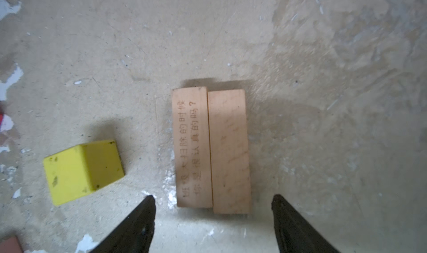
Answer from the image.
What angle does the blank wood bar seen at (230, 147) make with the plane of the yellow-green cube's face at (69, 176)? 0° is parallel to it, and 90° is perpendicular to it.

0 degrees.

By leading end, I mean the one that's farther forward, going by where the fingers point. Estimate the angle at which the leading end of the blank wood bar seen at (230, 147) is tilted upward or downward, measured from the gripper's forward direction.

62 degrees up.

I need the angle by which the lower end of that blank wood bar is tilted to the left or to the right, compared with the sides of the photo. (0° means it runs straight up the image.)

2 degrees right.

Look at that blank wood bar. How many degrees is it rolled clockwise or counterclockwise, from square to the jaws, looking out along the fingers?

3 degrees CCW.

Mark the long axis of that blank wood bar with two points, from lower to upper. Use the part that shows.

(232, 213) and (227, 90)

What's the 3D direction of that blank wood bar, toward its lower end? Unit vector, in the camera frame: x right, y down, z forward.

x=0.04, y=1.00, z=0.03

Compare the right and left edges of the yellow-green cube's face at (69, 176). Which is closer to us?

Right.

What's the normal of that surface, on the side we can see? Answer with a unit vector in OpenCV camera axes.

x=-0.11, y=0.04, z=-0.99

